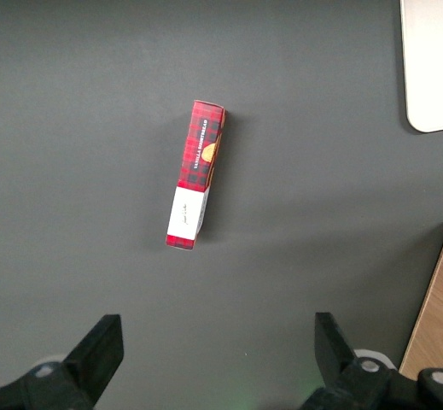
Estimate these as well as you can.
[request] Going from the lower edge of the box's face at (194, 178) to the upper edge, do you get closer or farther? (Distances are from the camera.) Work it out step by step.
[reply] Normal (right, down, forward): [-0.07, 0.22, -0.97]
Result: Closer
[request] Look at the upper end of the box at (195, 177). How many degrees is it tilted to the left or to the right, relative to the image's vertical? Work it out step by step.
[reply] Ends: upper (212, 104); lower (180, 248)
Result: Right by 12°
